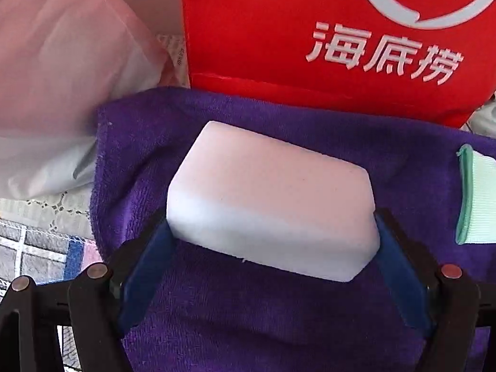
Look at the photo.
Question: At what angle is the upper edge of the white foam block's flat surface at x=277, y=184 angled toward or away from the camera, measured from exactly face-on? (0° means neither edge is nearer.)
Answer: 36° away from the camera

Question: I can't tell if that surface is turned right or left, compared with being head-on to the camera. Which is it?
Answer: Right

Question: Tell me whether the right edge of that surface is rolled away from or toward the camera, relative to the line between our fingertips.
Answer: Away from the camera

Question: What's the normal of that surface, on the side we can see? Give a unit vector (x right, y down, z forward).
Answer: [0.16, -0.57, -0.81]

